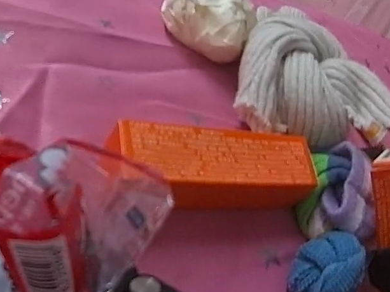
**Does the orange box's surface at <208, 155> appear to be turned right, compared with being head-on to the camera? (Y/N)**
Y

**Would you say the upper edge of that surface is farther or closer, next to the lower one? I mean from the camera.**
Farther.

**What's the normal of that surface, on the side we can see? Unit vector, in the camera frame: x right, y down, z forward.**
x=0.47, y=-0.44, z=-0.76

